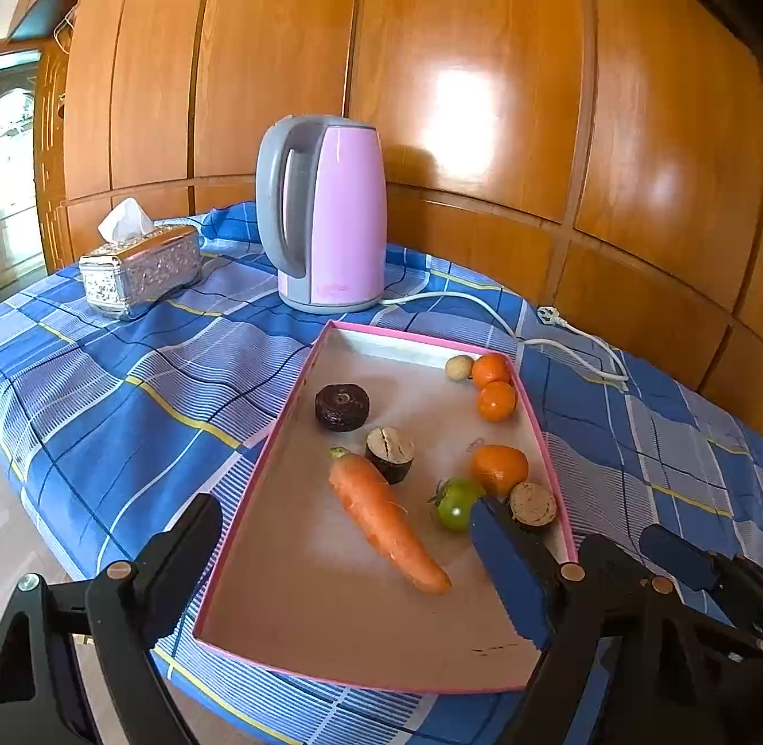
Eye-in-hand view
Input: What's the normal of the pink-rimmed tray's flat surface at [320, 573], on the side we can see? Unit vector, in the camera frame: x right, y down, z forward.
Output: [0.16, -0.82, -0.55]
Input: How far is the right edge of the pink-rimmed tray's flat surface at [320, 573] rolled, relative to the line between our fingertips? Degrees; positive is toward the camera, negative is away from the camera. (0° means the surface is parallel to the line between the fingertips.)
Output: -5
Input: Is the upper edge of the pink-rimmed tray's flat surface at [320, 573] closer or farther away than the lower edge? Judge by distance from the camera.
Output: Farther away
